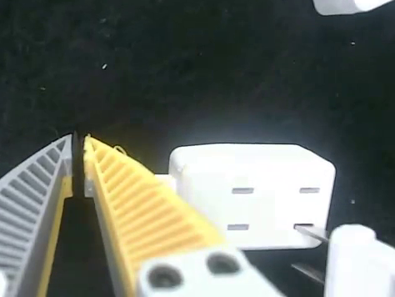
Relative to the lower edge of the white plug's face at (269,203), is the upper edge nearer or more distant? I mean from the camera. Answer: nearer
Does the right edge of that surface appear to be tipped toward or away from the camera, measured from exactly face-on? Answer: away from the camera
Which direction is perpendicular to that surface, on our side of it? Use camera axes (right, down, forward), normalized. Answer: (0.34, 0.32, -0.88)
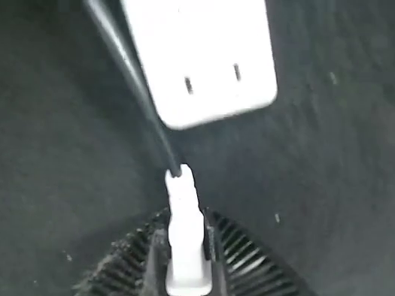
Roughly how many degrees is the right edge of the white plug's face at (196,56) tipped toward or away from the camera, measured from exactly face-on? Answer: away from the camera by 6 degrees
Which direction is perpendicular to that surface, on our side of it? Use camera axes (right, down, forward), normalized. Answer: (0.11, 0.36, -0.93)
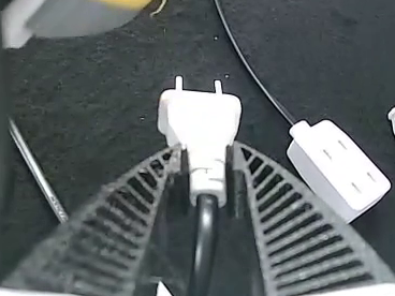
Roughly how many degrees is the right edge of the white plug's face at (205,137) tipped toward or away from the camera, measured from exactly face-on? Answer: away from the camera by 2 degrees
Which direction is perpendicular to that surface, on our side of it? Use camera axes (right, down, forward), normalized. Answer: (0.02, -0.52, -0.86)
